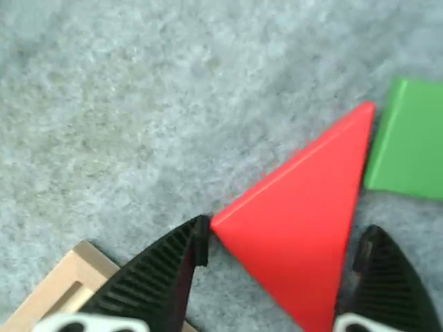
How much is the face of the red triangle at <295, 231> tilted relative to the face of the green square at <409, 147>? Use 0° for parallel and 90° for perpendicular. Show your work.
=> Normal (right, down, forward): [-0.14, 0.30, -0.94]
Other normal: [-0.09, 0.27, -0.96]
Result: 4 degrees.
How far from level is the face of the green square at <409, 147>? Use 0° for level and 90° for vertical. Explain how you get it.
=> Normal (right, down, forward): [-0.09, 0.27, -0.96]
Up: [-0.14, 0.29, -0.95]
Result: 3 degrees.
